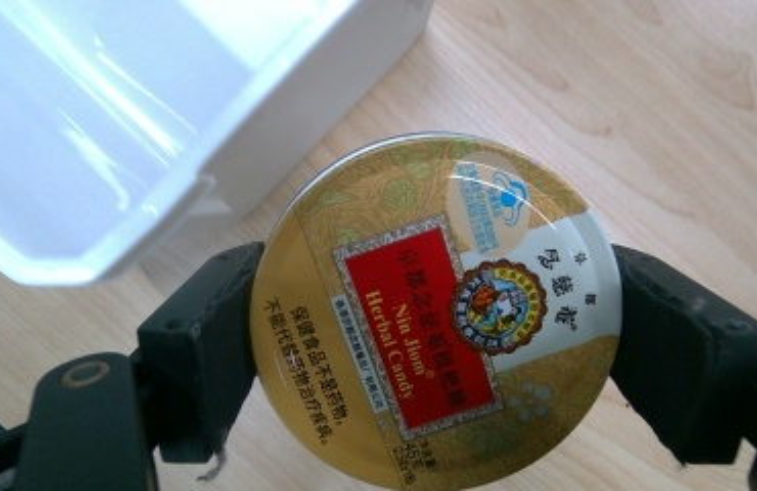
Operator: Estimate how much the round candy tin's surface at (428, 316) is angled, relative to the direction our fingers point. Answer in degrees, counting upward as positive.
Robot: 9
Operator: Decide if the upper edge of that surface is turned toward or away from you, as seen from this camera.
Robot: Toward
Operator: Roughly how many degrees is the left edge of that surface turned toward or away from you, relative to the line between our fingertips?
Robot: Toward by 1°
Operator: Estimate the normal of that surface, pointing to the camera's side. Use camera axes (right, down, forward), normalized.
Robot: x=-0.01, y=0.16, z=-0.99
